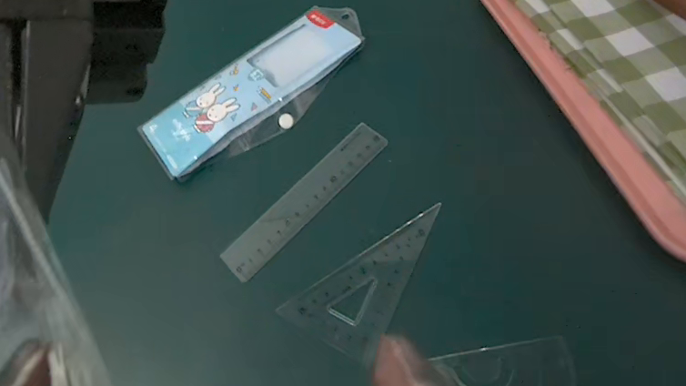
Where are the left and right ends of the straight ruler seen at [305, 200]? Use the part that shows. [231, 272] and [377, 130]
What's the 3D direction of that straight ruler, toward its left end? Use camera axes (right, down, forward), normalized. (-0.68, 0.64, -0.36)
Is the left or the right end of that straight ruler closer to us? left
